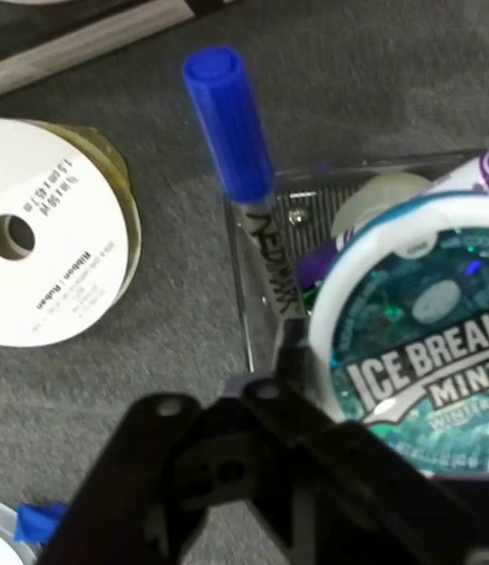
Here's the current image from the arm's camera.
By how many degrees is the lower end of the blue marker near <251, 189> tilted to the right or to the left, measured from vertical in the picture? Right by 17°.
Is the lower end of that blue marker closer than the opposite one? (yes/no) No.
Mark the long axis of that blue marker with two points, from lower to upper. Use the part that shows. <290, 318> and <207, 47>
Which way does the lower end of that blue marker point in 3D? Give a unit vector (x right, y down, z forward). (0.21, 0.52, 0.83)
